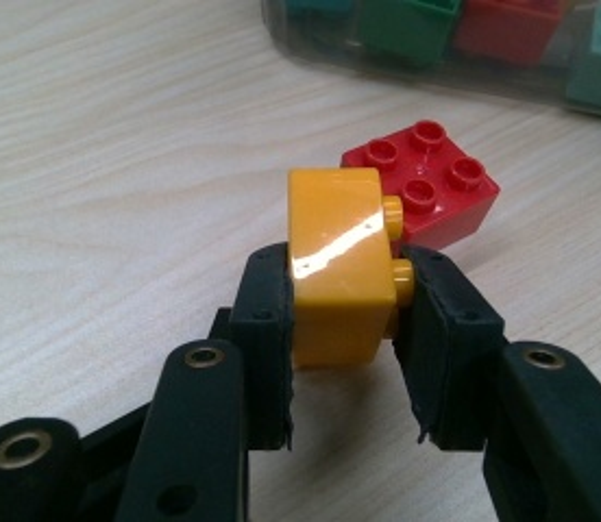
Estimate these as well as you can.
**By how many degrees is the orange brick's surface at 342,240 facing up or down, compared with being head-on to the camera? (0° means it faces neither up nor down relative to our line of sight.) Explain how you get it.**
Normal (right, down, forward): (-0.07, -0.48, -0.87)
Result: 31° up

